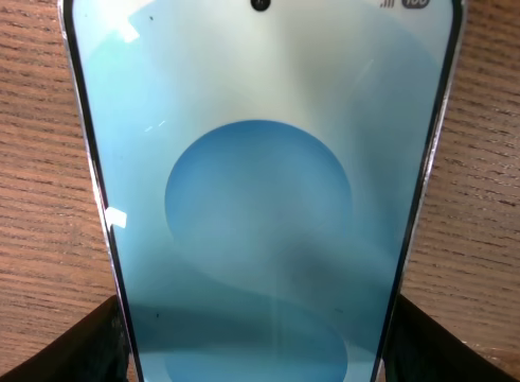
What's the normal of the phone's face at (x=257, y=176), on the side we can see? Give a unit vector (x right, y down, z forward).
x=0.04, y=0.39, z=-0.92
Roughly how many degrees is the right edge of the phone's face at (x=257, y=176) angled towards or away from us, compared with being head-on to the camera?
away by 2 degrees
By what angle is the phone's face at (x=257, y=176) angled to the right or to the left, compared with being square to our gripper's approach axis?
right by 2 degrees
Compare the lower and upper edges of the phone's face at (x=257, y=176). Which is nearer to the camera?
upper
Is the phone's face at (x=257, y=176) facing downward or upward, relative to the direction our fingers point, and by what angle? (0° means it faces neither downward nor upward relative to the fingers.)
up by 3 degrees
